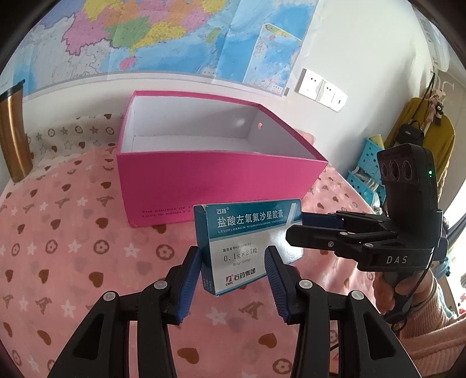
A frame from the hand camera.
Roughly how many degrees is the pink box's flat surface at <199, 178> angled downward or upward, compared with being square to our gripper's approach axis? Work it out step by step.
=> Normal (right, down, forward): [0.38, 0.68, -0.63]
Fingers: [-0.01, -0.18, 0.98]
Result: 36 deg down
